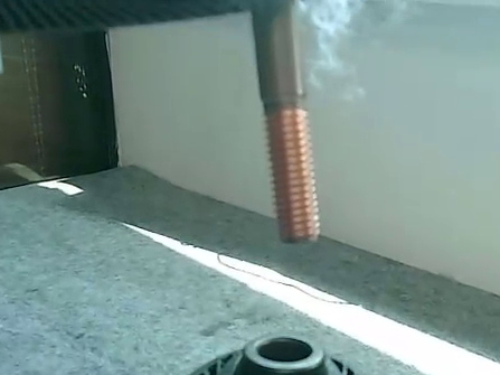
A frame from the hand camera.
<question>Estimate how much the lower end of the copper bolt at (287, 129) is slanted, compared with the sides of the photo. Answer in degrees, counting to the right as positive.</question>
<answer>6</answer>
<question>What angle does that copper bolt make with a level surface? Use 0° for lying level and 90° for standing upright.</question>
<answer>70°</answer>
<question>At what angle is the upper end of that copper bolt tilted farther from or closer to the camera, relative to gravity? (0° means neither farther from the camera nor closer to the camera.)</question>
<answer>farther by 17°</answer>
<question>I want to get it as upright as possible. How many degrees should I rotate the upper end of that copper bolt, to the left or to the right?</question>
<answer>turn it right by 10°</answer>
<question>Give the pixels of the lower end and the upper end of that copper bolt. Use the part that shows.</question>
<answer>(299, 241) and (273, 1)</answer>
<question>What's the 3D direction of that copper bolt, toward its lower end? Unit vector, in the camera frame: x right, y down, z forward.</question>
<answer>(0.11, 0.99, 0.00)</answer>
